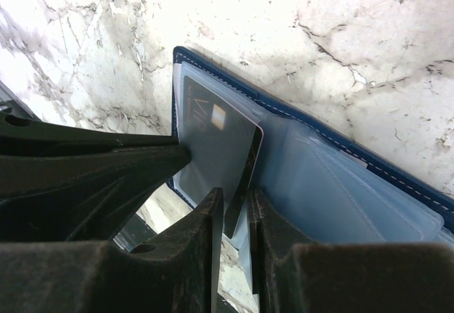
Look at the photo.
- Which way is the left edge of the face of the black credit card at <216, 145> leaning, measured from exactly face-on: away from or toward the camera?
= away
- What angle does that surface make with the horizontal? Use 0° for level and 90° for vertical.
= 1 degree
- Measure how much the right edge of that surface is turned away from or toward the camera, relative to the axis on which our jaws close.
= toward by 41 degrees
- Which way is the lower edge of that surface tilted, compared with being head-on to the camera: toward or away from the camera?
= away
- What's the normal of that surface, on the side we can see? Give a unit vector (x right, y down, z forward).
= x=-0.70, y=0.31, z=-0.65
